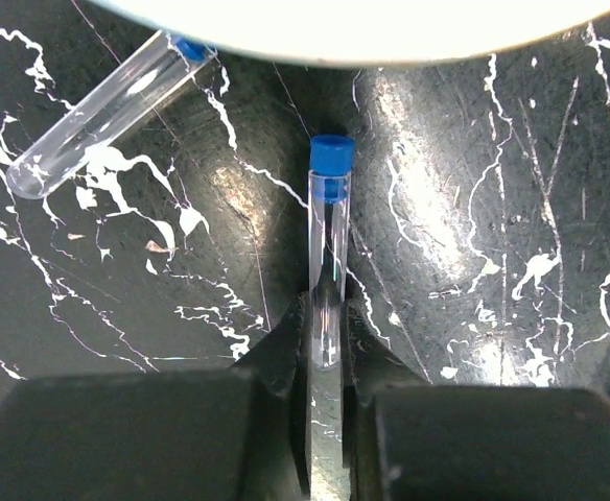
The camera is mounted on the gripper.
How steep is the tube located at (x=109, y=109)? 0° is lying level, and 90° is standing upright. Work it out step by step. Ends: right (x=198, y=31); left (x=14, y=193)
Axis, left to right (right, down, forward): [0.80, -0.52, -0.29]
Up: [-0.05, 0.42, -0.91]
Result: 0°
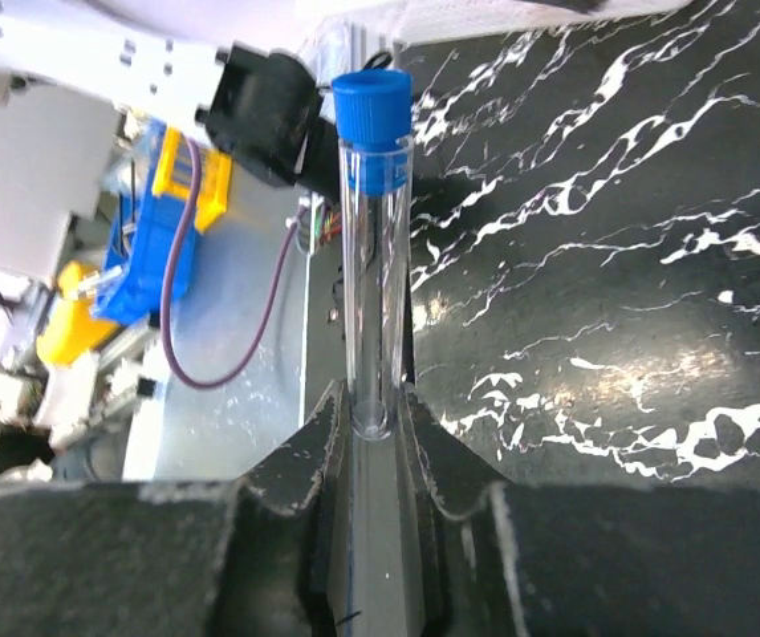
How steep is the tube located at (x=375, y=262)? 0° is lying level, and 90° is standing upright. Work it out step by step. Ends: upper (x=373, y=70); lower (x=377, y=439)
Axis, lower to upper (right, down, forward): [0.00, -0.78, -0.63]
Up: [-0.73, -0.28, -0.62]
Result: 38°
